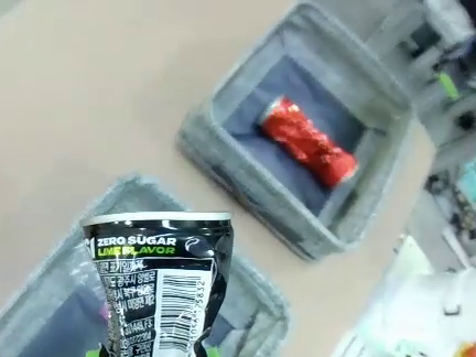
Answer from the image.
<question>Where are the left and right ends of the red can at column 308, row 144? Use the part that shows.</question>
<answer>column 267, row 107 and column 347, row 181</answer>
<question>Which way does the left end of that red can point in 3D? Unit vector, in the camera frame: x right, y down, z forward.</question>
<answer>(-0.76, -0.65, -0.05)</answer>
